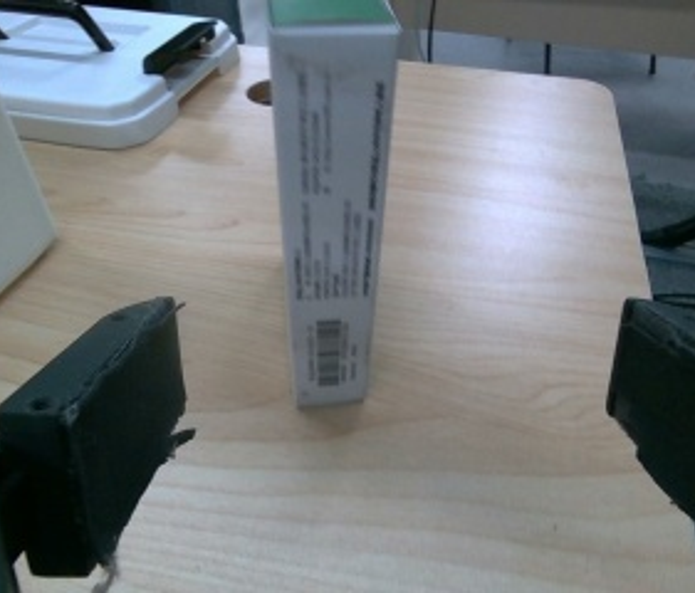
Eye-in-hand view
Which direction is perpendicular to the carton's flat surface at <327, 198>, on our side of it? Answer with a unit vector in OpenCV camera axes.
x=0.13, y=0.70, z=-0.70

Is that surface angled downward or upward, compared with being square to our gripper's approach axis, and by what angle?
Downward by 28 degrees.

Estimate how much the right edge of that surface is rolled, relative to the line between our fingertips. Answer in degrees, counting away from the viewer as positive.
8

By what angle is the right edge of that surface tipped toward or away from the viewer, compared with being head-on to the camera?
Away from the viewer by 7 degrees.

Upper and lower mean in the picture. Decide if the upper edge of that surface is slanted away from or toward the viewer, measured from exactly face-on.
Toward the viewer.

